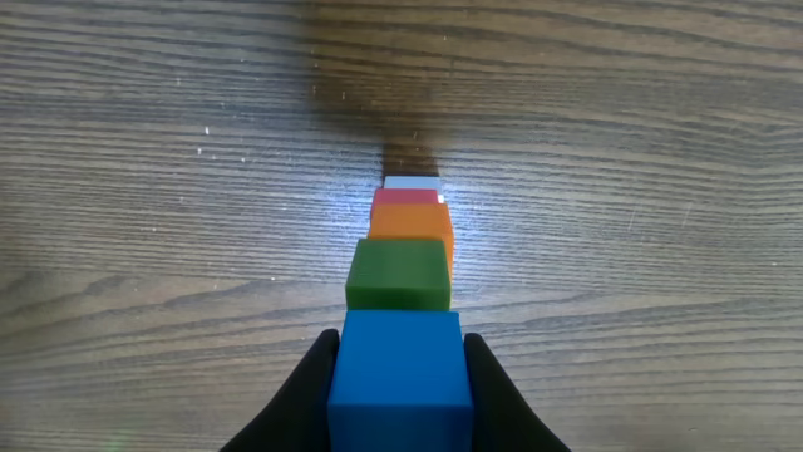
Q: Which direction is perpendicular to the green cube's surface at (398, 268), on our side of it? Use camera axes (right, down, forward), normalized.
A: [-0.02, -0.86, -0.52]
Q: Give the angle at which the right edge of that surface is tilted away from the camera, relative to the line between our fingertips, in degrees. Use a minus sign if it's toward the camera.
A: -2
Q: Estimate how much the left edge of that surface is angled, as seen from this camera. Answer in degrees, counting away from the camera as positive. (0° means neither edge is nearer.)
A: 2
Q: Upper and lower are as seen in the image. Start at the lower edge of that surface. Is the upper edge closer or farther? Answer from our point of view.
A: farther
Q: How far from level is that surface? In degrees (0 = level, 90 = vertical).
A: 82°
